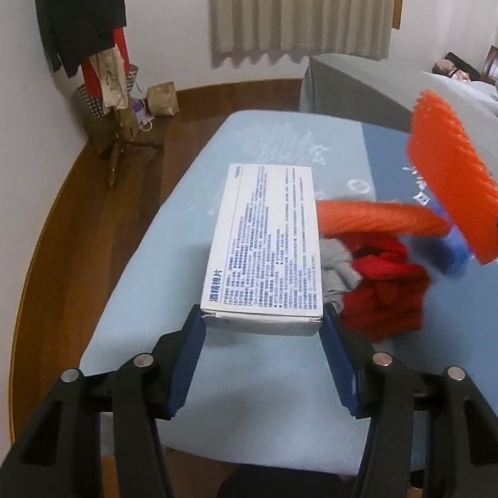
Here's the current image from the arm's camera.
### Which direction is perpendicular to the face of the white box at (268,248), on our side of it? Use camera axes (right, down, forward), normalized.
(-0.01, -0.55, -0.83)

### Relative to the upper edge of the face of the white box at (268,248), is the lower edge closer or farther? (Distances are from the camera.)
Closer

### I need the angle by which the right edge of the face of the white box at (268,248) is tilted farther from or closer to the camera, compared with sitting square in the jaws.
1° farther

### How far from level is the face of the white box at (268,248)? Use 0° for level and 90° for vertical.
5°

